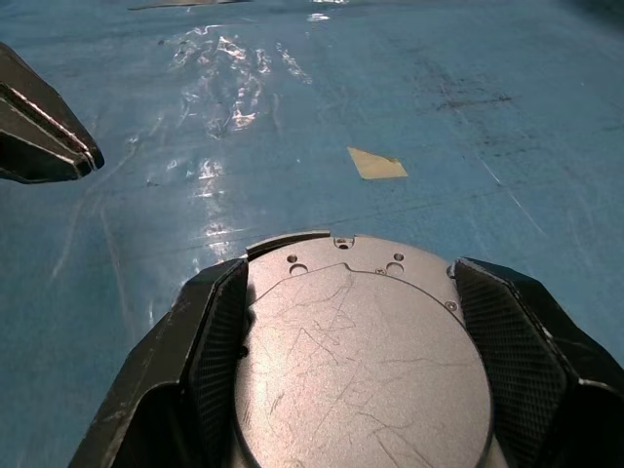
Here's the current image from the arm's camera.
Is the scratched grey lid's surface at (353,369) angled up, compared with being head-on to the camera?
yes
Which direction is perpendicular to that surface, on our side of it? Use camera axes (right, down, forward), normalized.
[-0.03, -0.72, -0.69]
